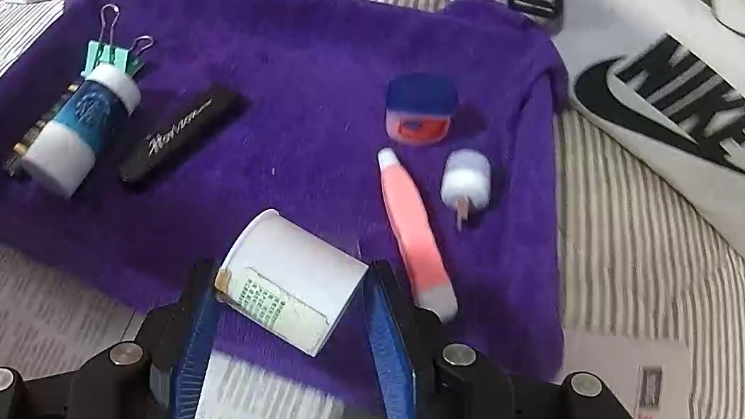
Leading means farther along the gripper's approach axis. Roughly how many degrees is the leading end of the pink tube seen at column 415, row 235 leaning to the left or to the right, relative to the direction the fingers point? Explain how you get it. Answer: Ends: upper column 384, row 149; lower column 443, row 322
Axis, lower to upper (right, down, forward): [-0.26, -0.83, 0.49]
Fingers: [-0.18, -0.36, 0.91]
Result: 11° left
